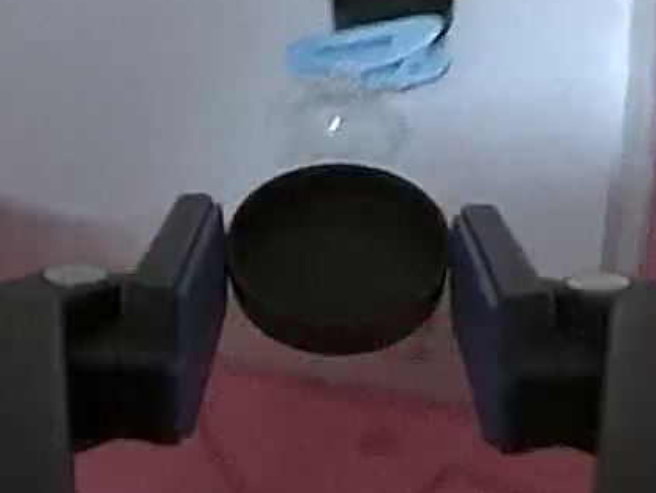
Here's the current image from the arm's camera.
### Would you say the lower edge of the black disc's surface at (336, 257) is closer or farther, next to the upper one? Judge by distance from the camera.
Closer.

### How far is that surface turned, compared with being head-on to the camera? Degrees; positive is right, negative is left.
-1

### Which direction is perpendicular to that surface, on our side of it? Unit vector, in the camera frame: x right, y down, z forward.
[-0.03, -0.51, -0.86]

